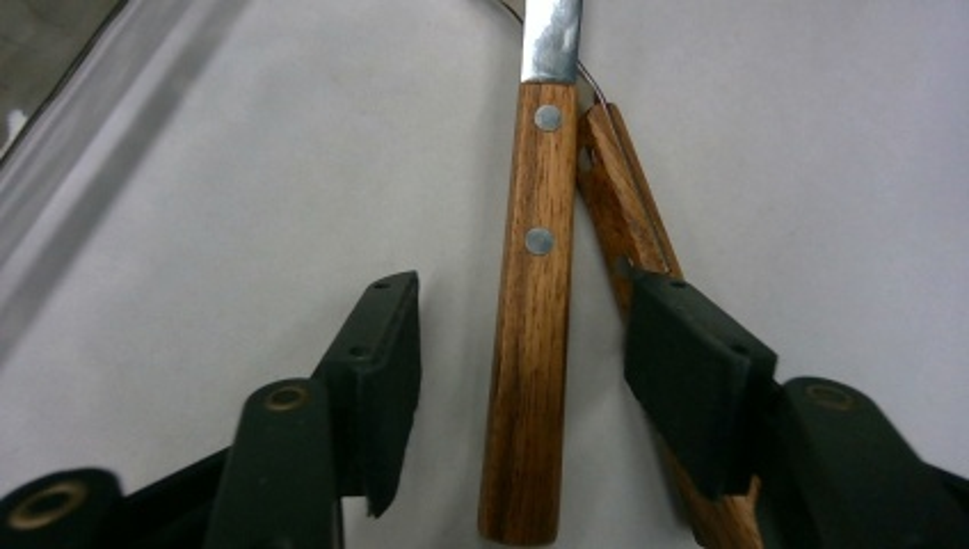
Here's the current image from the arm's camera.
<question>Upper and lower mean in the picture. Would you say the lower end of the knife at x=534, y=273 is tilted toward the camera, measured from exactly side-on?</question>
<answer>yes</answer>
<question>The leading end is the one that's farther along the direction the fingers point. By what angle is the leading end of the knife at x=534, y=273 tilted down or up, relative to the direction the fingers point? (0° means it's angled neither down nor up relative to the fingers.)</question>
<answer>up by 65°</answer>
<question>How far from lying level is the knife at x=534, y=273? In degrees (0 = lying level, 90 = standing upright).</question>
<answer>4°</answer>
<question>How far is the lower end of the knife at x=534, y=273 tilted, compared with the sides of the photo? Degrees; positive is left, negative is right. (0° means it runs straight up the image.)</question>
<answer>4</answer>
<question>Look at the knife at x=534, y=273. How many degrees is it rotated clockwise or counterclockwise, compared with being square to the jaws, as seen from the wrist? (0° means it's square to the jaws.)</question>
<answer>clockwise by 5°</answer>
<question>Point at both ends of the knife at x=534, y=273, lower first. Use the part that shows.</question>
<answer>x=517, y=544 and x=551, y=0</answer>
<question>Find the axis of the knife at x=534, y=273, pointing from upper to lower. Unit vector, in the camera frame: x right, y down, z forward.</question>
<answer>x=-0.07, y=0.99, z=-0.13</answer>
